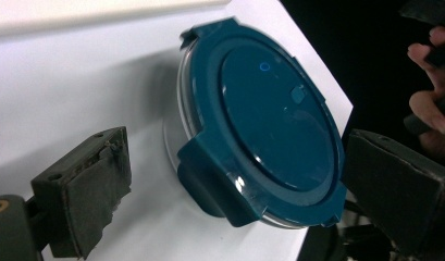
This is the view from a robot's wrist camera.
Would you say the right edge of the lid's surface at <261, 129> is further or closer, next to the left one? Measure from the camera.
Further.

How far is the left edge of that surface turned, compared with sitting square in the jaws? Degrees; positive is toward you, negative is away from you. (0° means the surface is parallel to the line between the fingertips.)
34

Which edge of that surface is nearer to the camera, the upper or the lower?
Lower.

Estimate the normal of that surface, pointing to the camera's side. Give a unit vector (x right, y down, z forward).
[0.58, -0.39, -0.71]

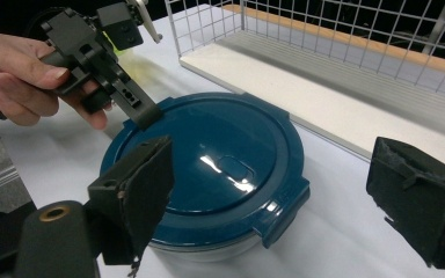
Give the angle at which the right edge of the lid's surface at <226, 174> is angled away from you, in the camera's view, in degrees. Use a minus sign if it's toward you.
-7

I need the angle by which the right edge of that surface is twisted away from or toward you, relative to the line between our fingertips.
Toward by 3 degrees.

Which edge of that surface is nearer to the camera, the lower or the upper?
Lower.

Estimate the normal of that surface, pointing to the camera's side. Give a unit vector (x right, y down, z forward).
[-0.11, -0.69, -0.72]

